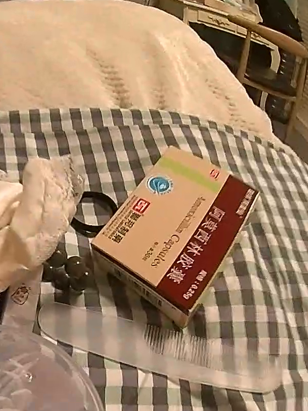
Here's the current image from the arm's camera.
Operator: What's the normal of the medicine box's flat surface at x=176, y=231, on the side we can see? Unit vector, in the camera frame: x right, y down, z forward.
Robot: x=-0.01, y=-0.61, z=-0.79
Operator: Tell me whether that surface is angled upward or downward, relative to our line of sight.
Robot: up
